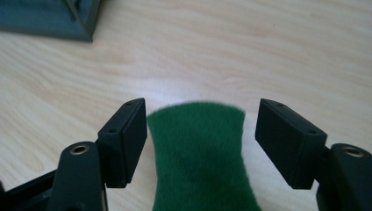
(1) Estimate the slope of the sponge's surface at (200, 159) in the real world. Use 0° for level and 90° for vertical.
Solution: 1 deg
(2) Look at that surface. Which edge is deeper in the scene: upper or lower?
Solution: upper
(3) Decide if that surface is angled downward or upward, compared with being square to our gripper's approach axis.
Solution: up
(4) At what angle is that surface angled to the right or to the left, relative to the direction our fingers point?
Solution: left by 1 deg
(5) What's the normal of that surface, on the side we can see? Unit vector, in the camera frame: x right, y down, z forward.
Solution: x=0.00, y=-0.46, z=-0.89
